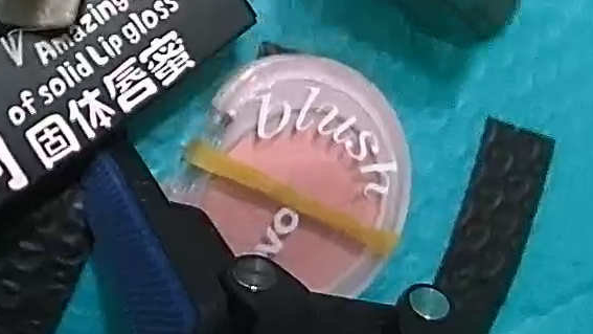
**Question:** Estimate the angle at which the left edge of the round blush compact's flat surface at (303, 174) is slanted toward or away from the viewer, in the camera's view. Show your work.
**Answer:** Normal (right, down, forward): x=0.28, y=0.20, z=-0.94
Result: Toward the viewer by 17 deg.

